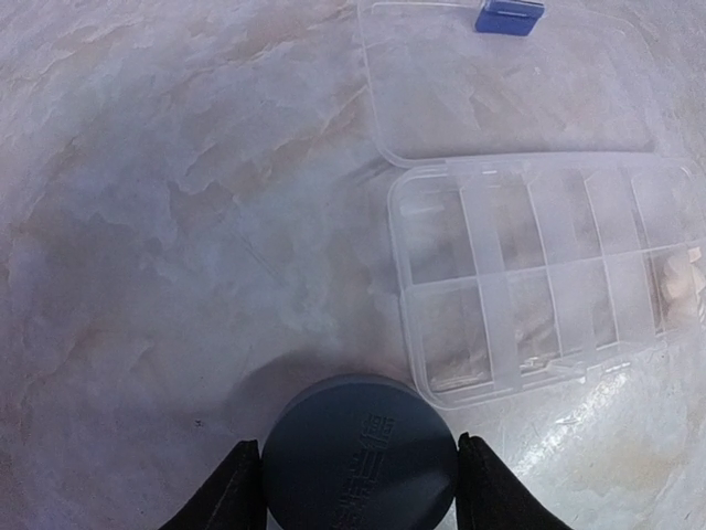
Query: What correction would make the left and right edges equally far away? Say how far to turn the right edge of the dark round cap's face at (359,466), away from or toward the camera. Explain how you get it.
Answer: Normal (right, down, forward): x=0.02, y=-0.26, z=-0.97
Result: turn it toward the camera by 2°
